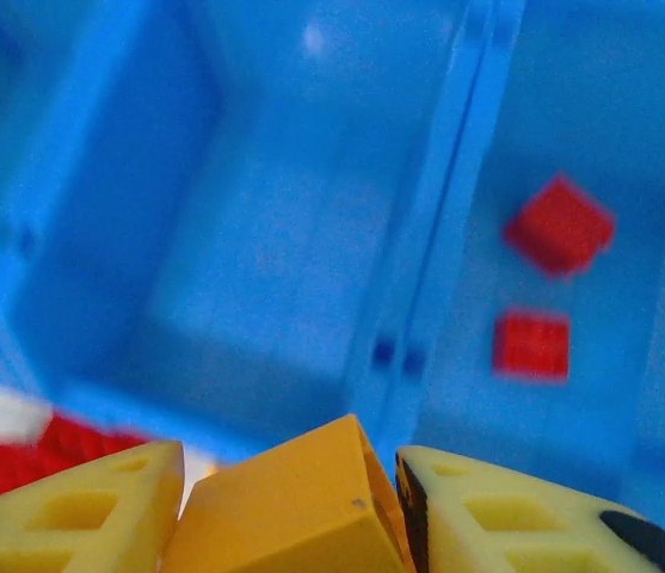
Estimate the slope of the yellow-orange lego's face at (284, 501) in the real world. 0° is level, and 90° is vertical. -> 65°.
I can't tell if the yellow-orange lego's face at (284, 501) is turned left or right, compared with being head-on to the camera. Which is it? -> Left.
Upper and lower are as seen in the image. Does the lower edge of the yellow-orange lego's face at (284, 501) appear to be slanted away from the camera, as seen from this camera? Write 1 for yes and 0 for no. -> 0
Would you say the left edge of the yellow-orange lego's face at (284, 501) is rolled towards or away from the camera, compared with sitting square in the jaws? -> Away.
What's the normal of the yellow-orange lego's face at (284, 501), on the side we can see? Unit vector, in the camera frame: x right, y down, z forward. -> (-0.36, -0.90, -0.24)
